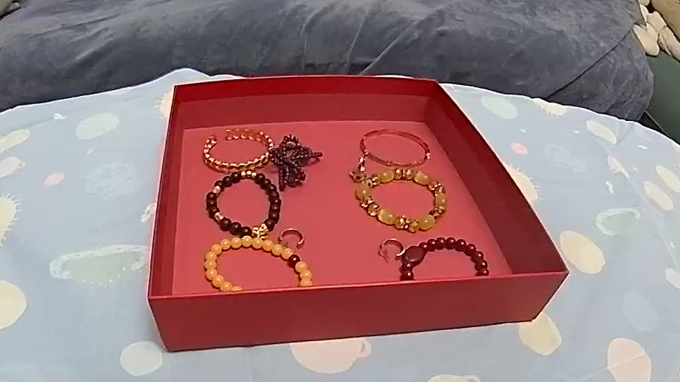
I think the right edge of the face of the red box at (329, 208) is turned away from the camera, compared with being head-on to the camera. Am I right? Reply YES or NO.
YES
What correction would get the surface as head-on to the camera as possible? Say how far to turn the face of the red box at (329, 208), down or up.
Turn it 48 degrees down
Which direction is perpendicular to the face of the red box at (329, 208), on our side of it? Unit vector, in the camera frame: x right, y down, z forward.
[0.11, -0.77, -0.63]
